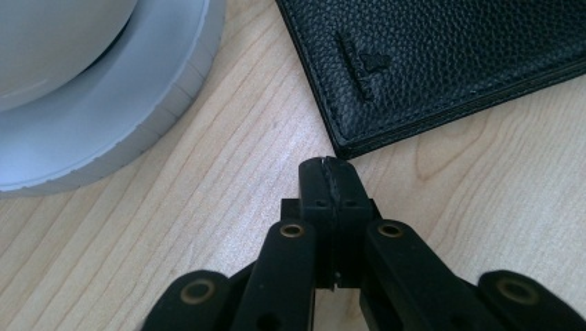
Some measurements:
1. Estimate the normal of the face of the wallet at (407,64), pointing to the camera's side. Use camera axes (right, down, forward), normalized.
(-0.12, -0.19, -0.97)
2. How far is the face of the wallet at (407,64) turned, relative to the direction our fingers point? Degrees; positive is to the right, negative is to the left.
-8
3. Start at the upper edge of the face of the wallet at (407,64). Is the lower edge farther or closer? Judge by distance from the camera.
Closer
